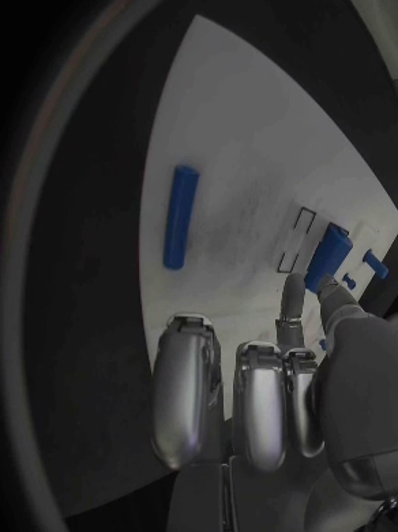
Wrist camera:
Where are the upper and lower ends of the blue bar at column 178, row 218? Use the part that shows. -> column 188, row 166 and column 173, row 269
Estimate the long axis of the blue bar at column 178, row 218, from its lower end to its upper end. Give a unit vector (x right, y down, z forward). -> x=0.14, y=-0.86, z=-0.49
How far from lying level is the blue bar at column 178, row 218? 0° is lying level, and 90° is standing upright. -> 1°.
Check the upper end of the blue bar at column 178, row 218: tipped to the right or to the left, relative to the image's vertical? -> Right.
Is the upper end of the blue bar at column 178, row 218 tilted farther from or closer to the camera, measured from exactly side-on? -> Closer.
